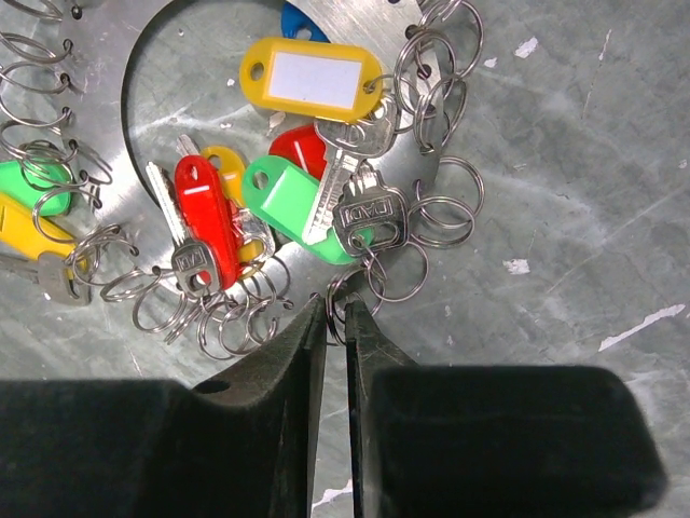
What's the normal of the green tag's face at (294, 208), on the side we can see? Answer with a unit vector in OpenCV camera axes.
[-0.03, 0.28, -0.96]
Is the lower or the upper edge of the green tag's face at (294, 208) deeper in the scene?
Lower.
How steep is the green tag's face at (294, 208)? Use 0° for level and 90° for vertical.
8 degrees.
